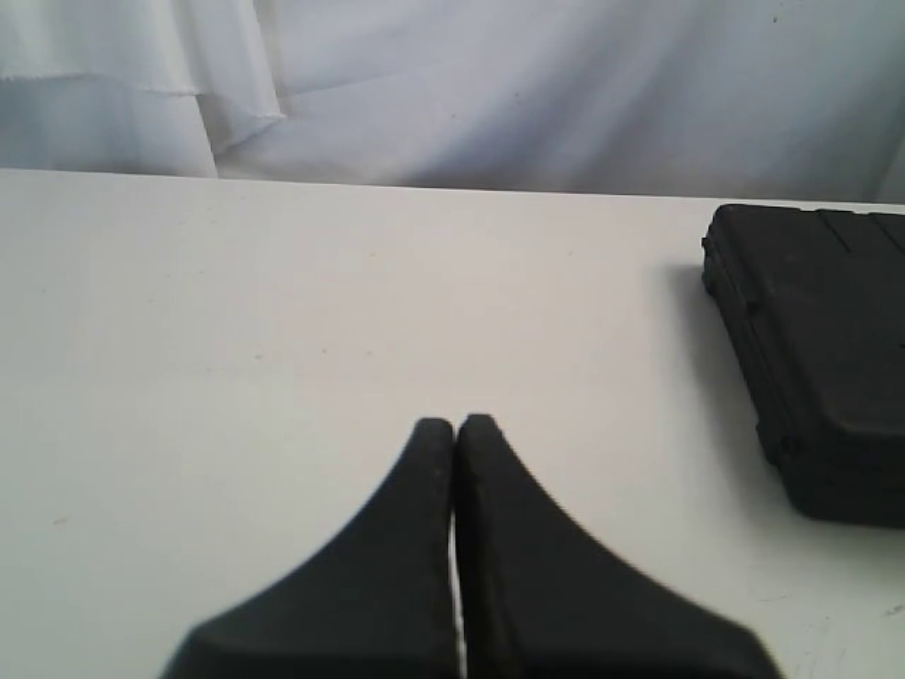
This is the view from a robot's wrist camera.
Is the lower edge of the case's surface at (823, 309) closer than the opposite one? yes
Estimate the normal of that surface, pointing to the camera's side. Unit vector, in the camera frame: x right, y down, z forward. x=0.03, y=-0.81, z=-0.58
